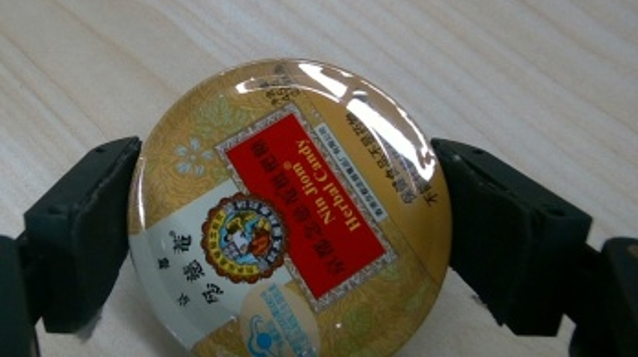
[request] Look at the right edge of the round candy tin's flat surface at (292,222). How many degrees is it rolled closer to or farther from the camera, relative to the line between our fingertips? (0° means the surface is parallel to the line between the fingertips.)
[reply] 2 deg farther
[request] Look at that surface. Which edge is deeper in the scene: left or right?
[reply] Right
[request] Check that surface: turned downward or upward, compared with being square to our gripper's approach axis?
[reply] Up
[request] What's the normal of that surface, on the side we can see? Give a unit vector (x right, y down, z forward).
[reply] x=0.22, y=-0.10, z=-0.97
